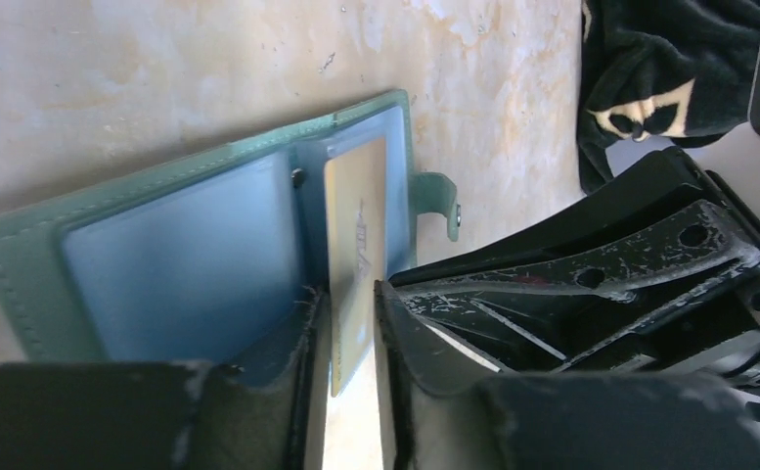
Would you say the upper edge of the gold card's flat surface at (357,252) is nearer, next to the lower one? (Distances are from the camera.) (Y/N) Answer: Y
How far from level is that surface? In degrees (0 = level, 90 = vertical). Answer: 12 degrees
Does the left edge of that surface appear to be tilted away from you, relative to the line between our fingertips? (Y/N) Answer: N
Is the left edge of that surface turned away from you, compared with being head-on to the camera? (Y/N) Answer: N
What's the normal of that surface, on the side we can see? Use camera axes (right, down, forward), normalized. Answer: (0.91, 0.16, -0.37)
